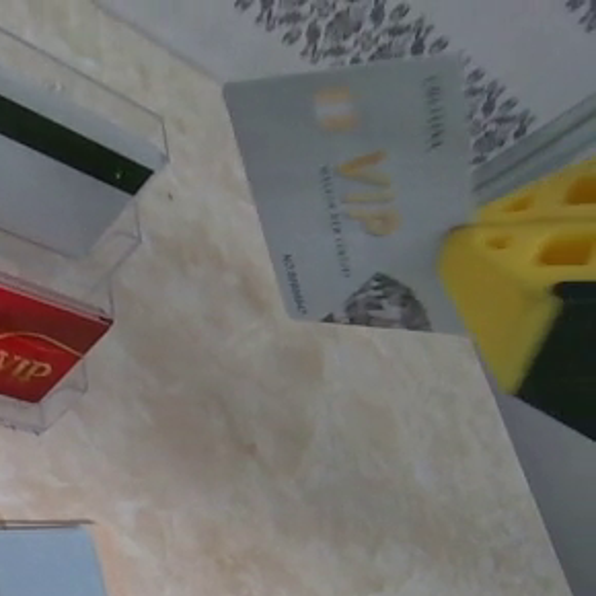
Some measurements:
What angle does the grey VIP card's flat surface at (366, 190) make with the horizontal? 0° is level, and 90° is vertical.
78°
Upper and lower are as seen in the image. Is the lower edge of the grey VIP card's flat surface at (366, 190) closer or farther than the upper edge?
Farther
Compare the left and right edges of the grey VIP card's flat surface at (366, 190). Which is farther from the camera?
The right edge
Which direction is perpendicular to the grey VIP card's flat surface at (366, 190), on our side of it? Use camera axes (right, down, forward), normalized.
x=0.26, y=0.57, z=-0.78
